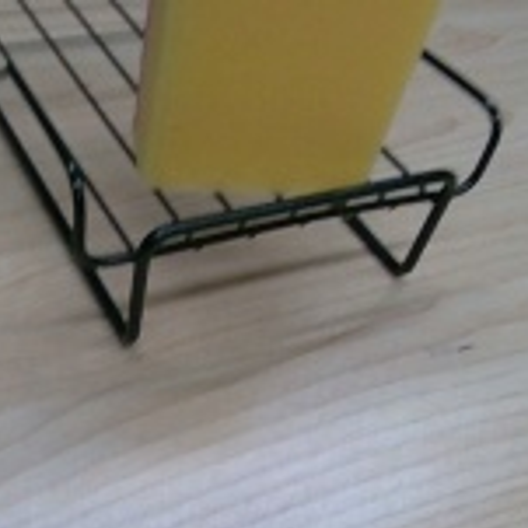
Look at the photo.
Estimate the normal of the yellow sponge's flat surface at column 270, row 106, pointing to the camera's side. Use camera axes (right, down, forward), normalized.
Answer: x=0.22, y=0.66, z=-0.72
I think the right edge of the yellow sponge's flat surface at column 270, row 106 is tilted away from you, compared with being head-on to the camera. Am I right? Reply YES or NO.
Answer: YES
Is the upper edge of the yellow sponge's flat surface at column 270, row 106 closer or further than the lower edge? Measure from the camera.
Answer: closer
